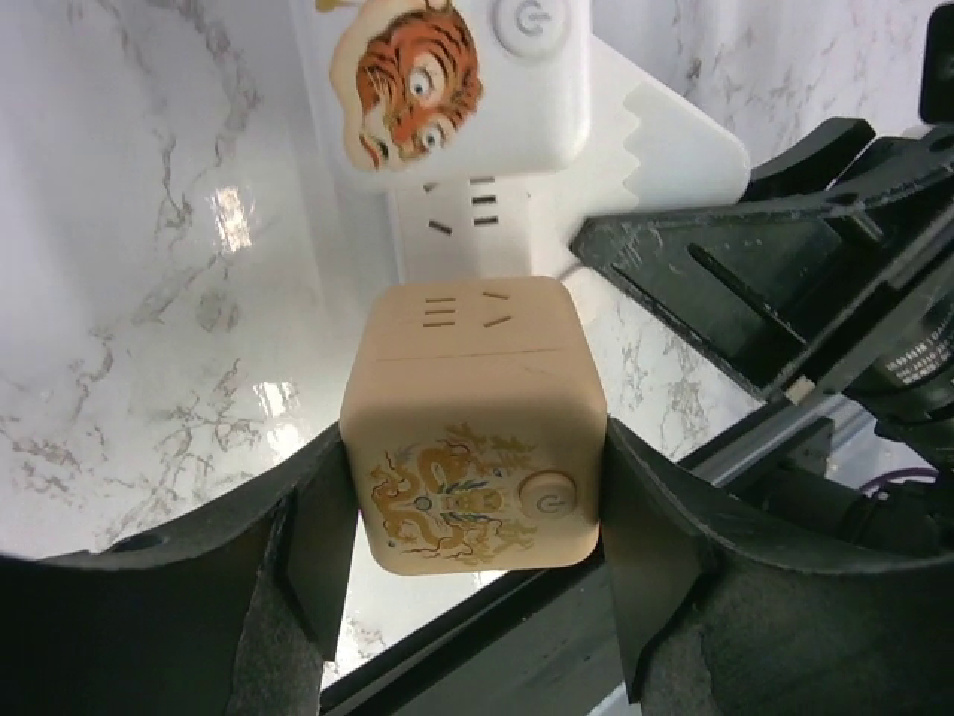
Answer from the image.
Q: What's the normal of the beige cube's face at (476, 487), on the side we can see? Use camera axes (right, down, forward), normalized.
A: x=0.02, y=0.49, z=-0.87
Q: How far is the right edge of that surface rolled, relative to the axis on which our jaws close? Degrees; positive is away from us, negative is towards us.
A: 2
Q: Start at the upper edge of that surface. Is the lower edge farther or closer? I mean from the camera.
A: farther
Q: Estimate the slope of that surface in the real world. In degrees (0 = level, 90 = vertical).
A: 37 degrees
